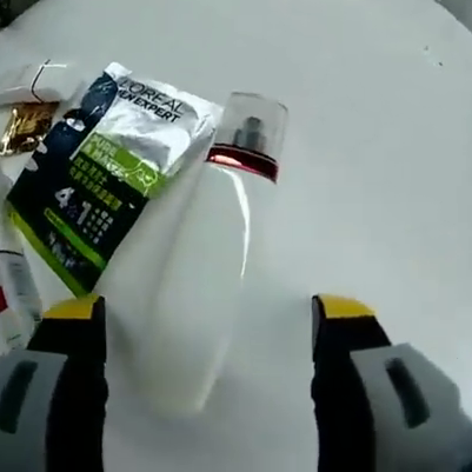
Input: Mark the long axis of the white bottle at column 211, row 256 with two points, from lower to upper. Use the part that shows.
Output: column 159, row 411 and column 256, row 95
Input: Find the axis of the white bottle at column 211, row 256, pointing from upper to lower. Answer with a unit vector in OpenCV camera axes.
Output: x=-0.27, y=0.95, z=-0.14
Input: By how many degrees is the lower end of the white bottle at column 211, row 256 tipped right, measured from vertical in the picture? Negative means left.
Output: -17
